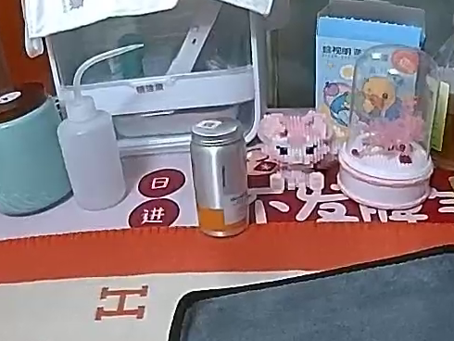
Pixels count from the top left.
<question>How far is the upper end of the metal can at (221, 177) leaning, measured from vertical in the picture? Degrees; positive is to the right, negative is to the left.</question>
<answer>-2</answer>
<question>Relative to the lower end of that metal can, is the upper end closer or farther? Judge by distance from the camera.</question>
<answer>Closer.</answer>
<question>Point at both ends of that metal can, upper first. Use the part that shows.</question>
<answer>(218, 117) and (223, 236)</answer>
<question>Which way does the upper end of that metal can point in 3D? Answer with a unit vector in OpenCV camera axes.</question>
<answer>[-0.04, -0.93, -0.38]</answer>
